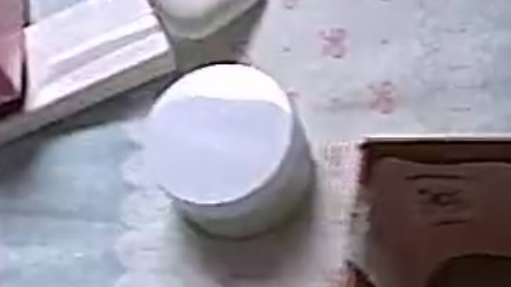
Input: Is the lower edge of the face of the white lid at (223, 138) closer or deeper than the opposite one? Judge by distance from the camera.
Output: closer
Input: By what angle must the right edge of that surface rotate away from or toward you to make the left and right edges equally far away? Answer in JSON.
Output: {"turn": "away", "degrees": 17}
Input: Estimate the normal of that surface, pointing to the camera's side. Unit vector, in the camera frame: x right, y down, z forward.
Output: x=-0.25, y=-0.41, z=-0.88
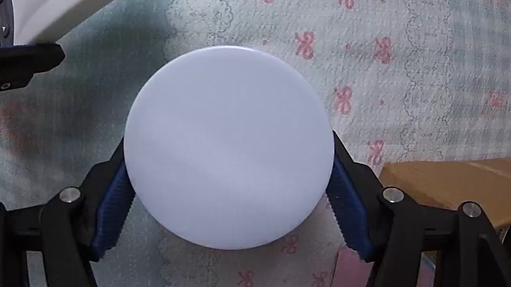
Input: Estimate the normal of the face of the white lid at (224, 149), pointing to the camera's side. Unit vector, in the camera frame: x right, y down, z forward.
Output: x=-0.02, y=0.20, z=-0.98
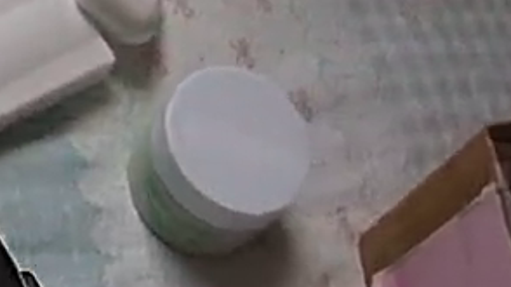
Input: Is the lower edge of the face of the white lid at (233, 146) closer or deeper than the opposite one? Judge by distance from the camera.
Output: closer
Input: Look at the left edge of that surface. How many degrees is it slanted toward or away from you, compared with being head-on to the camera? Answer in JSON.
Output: {"direction": "toward", "degrees": 29}
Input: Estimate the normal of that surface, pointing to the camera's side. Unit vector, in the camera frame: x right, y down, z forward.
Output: x=0.45, y=-0.47, z=-0.76
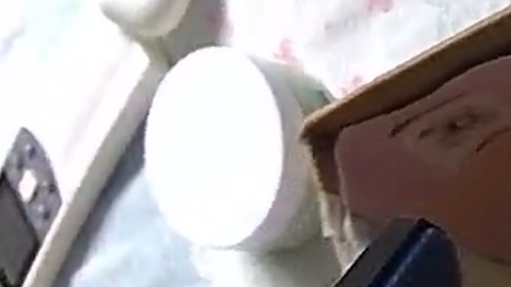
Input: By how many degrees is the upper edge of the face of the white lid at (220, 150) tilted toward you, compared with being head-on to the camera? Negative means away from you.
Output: -4
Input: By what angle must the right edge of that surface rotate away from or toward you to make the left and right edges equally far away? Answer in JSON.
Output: {"turn": "away", "degrees": 40}
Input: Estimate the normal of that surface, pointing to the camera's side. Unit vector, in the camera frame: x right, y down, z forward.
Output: x=-0.61, y=-0.06, z=-0.79
